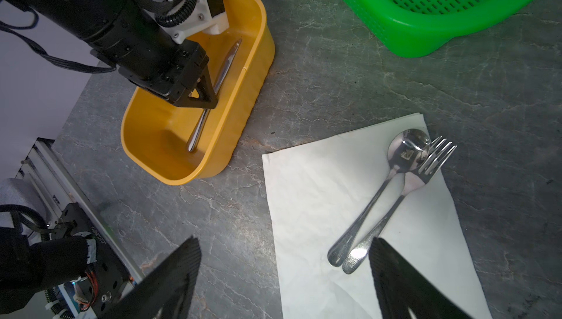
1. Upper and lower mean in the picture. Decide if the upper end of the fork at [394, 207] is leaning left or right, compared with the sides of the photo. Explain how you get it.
Ends: upper [448, 140]; lower [343, 271]
Result: right
